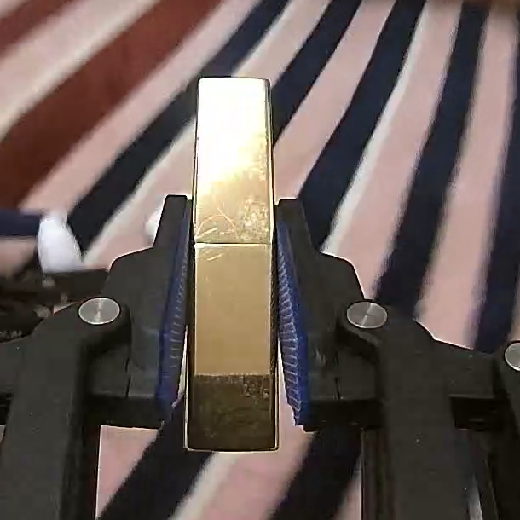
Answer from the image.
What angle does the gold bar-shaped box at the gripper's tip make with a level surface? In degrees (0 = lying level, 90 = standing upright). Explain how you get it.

Ends: lower column 232, row 451; upper column 234, row 77
Axis, upper to lower (right, down, forward): [0.01, 0.97, -0.24]
Up: [0.02, -0.53, -0.85]
Result: 18°.

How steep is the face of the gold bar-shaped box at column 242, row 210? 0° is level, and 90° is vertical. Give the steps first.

Normal (right, down, forward): [-0.02, -0.26, -0.96]
Up: [0.02, -0.53, -0.85]
Result: 17°.

